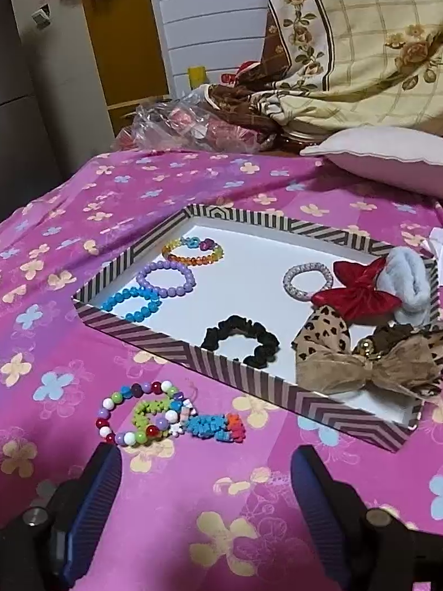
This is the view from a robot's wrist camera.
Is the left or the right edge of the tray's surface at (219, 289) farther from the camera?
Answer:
the left edge
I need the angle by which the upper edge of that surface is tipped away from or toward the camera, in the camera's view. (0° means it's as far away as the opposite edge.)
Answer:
away from the camera by 52°
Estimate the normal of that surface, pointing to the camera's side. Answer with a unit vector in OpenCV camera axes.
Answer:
x=-0.09, y=-0.77, z=-0.63
